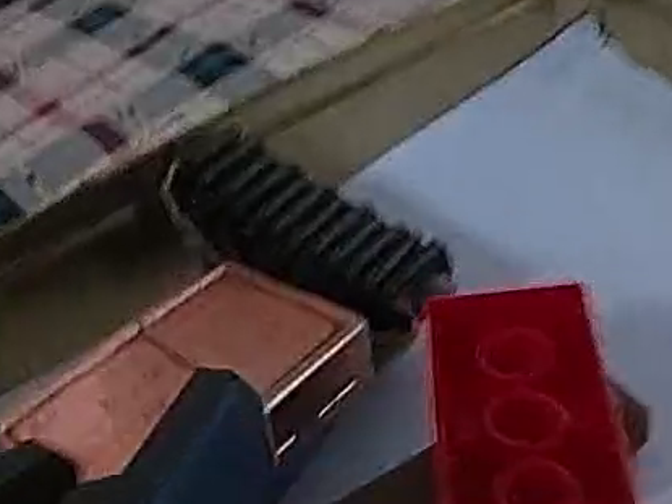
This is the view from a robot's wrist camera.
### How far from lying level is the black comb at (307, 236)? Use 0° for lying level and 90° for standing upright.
10 degrees

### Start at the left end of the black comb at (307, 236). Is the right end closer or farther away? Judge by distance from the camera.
Closer

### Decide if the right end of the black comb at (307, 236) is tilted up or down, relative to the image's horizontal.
Down

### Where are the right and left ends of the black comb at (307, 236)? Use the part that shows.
(444, 307) and (172, 162)

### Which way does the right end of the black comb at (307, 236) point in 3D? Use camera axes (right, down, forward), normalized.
(0.81, 0.42, -0.41)

